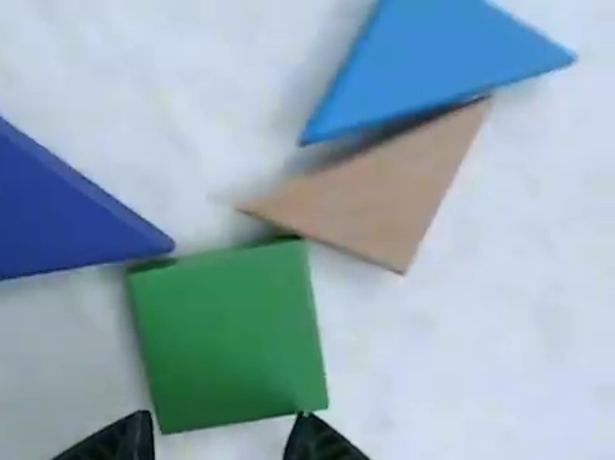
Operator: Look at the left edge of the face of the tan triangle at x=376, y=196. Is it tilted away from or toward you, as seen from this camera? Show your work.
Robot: Normal (right, down, forward): x=0.09, y=0.18, z=-0.98
Result: toward me
